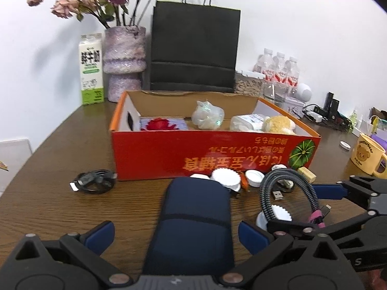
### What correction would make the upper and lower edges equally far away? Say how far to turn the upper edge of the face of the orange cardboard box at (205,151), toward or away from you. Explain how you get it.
Normal (right, down, forward): x=0.22, y=0.51, z=-0.83
Result: turn it 34 degrees away from me

